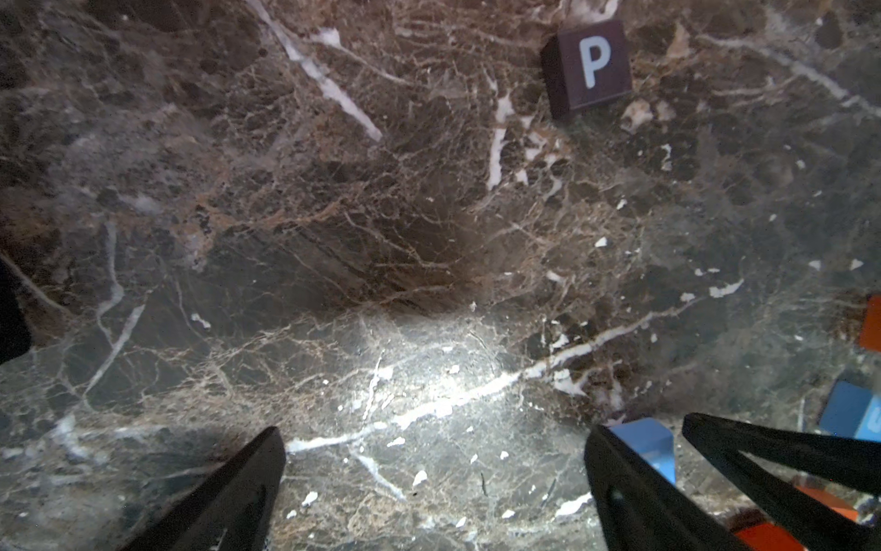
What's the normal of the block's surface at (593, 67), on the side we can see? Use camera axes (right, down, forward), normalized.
(0.13, 0.19, -0.97)
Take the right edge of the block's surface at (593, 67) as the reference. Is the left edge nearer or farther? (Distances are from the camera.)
nearer
